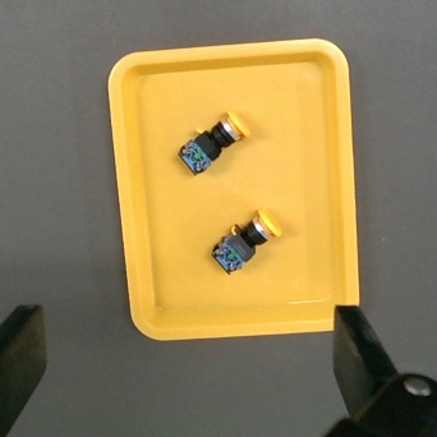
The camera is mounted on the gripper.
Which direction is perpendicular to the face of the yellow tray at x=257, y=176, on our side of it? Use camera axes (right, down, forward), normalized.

[-0.03, 0.25, -0.97]

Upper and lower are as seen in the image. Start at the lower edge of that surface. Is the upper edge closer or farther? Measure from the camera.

Closer

